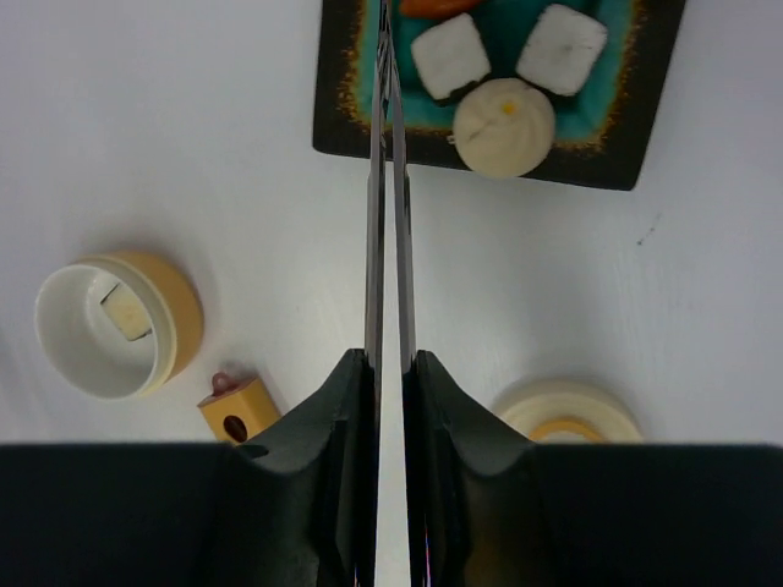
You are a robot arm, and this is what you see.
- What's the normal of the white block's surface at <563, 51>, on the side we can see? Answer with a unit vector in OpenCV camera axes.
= [-0.26, 0.23, -0.94]
